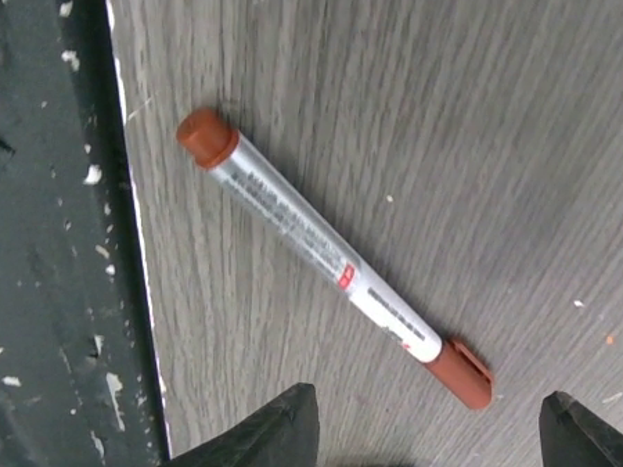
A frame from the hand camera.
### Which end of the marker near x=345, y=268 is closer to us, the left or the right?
Left

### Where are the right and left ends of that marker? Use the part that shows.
x=488, y=403 and x=185, y=118

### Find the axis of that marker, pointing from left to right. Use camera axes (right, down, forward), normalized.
[0.59, 0.56, 0.59]

